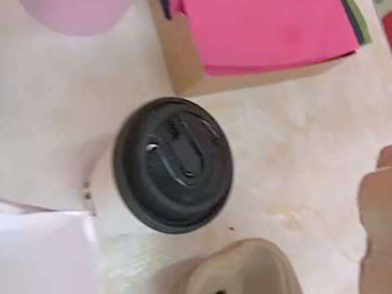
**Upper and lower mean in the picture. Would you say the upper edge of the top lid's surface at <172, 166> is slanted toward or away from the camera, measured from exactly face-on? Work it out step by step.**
Normal (right, down, forward): x=0.51, y=-0.25, z=-0.82
Result: away from the camera

